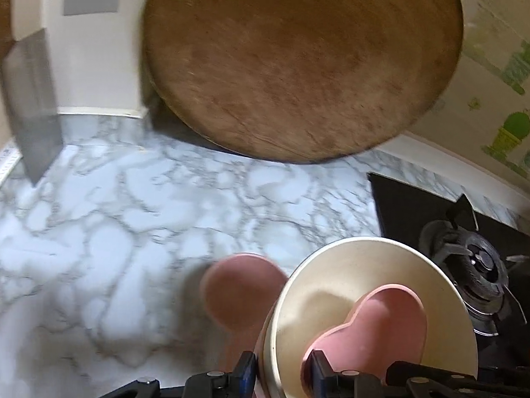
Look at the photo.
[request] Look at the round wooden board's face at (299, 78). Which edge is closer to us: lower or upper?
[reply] upper
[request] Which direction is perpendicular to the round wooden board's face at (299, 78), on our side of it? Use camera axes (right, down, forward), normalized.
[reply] (0.05, 0.74, -0.67)
